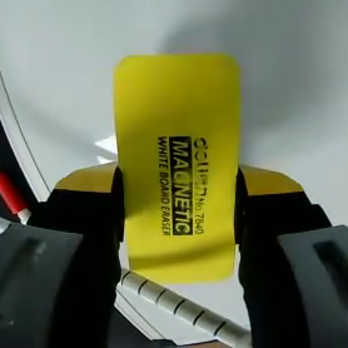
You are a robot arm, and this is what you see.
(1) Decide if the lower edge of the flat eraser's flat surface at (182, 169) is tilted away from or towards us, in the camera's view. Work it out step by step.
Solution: Normal (right, down, forward): x=-0.02, y=0.33, z=-0.94
Result: away from us
